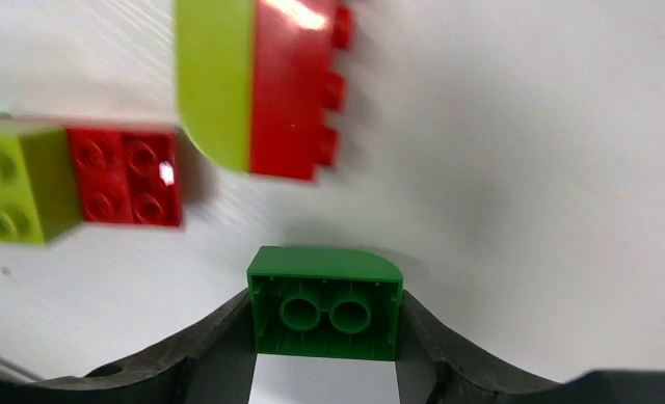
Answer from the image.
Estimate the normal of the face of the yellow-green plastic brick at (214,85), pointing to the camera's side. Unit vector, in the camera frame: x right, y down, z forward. (-0.05, 0.30, -0.95)
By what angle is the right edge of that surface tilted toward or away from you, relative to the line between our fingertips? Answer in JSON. {"direction": "toward", "degrees": 1}
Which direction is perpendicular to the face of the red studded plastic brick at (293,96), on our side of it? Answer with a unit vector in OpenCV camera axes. (-0.02, 0.30, -0.95)
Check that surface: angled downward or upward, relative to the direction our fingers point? Up.
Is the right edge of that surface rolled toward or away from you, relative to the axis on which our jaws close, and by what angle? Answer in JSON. {"direction": "away", "degrees": 1}
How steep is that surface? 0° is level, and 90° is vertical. 2°.
